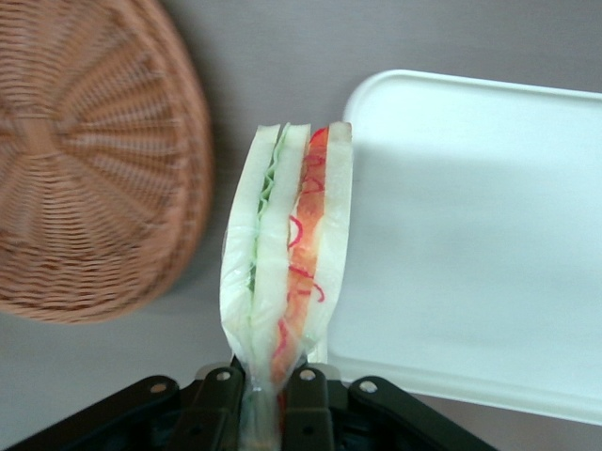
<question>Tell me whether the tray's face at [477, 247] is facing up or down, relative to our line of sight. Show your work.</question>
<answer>Normal (right, down, forward): x=-0.12, y=0.35, z=-0.93
Result: down</answer>
